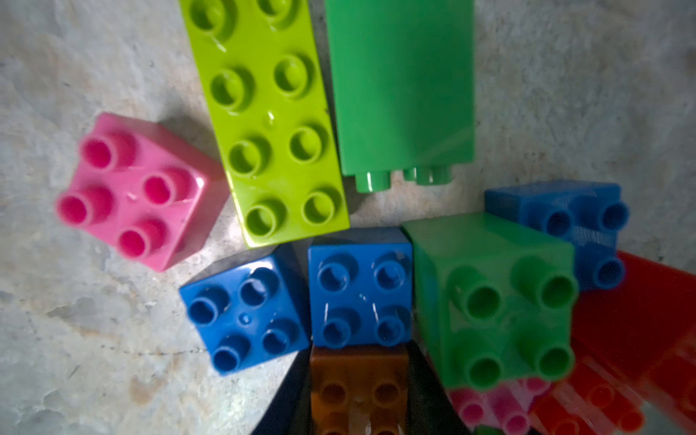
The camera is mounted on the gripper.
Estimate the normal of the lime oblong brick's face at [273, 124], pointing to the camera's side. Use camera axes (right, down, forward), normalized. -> [0.02, 0.23, -0.97]
